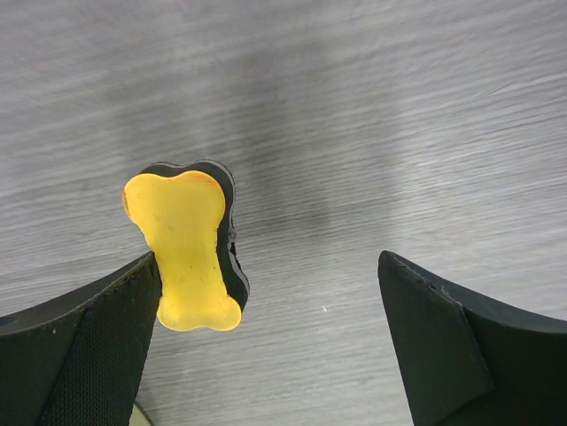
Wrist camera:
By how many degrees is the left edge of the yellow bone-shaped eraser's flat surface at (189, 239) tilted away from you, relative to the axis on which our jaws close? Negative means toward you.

4

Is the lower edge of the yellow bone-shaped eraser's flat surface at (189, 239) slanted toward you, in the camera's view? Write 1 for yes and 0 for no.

0

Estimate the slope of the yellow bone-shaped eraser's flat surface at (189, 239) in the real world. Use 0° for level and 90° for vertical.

10°.

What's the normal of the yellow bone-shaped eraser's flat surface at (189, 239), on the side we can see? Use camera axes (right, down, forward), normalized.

x=-0.07, y=0.40, z=-0.91

